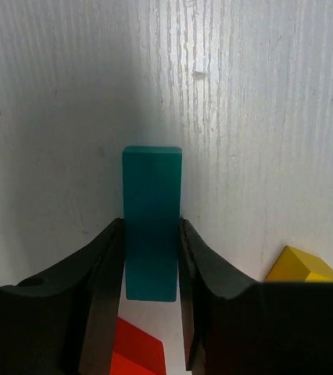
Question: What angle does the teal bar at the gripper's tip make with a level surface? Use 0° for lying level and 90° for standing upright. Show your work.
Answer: Ends: lower (149, 301); upper (150, 146)
Axis, upper to lower (right, down, forward): x=-0.03, y=0.95, z=0.31
Up: x=0.10, y=0.33, z=-0.94
Result: 1°

